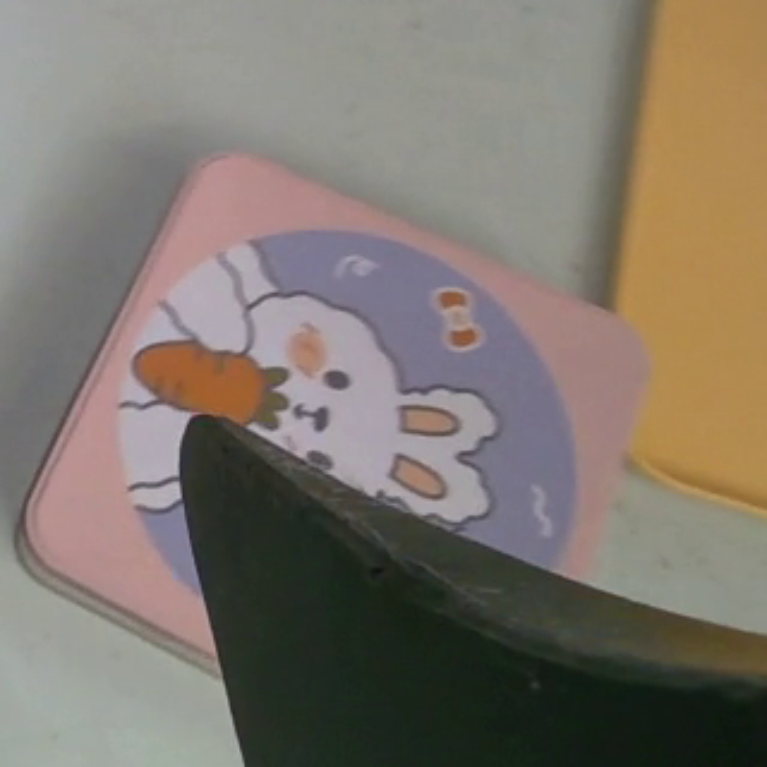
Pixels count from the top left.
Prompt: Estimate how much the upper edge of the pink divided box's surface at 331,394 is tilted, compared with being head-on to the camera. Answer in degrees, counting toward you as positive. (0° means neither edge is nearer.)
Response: -16

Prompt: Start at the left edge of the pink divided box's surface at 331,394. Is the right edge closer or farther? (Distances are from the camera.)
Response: farther

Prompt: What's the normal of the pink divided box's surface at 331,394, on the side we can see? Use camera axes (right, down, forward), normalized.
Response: x=0.37, y=-0.27, z=-0.89

